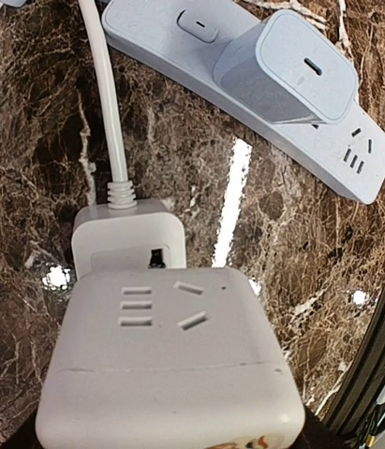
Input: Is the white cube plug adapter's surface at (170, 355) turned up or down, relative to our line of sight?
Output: Up.
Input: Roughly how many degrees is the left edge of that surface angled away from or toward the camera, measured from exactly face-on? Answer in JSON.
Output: {"direction": "none", "degrees": 0}
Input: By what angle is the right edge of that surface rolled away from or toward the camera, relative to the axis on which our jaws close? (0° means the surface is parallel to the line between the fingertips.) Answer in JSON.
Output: {"direction": "away", "degrees": 1}
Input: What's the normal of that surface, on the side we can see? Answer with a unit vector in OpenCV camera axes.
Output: [0.02, -0.91, -0.41]
